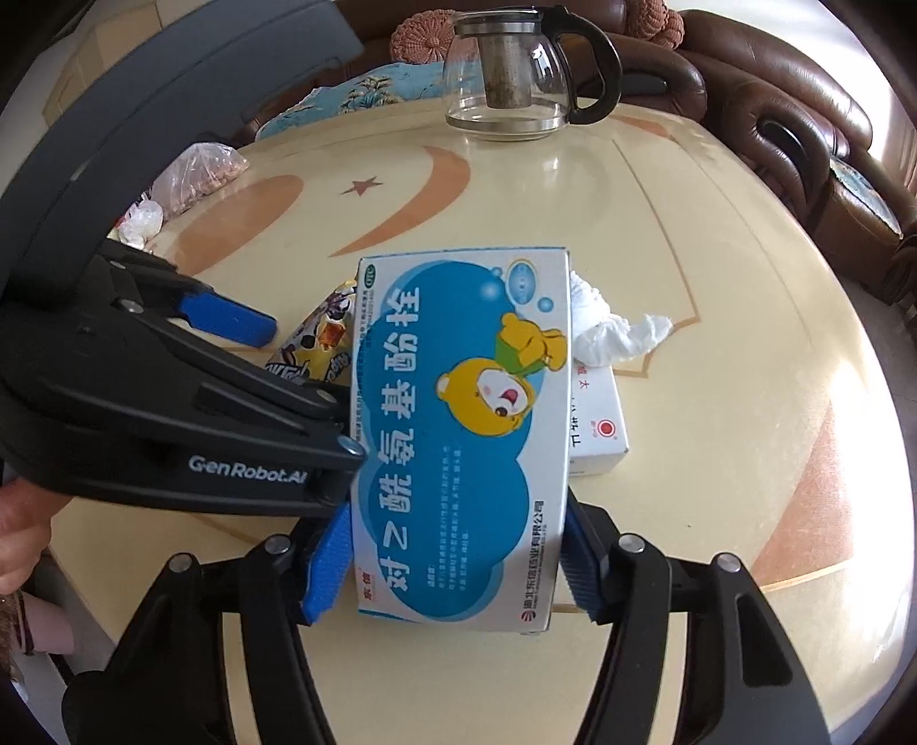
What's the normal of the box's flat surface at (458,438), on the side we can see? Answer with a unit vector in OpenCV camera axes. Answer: (-0.19, -0.11, -0.98)
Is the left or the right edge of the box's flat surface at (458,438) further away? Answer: left
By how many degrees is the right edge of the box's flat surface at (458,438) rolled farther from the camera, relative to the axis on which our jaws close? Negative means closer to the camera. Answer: -12
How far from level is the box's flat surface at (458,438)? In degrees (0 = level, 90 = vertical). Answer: 27 degrees
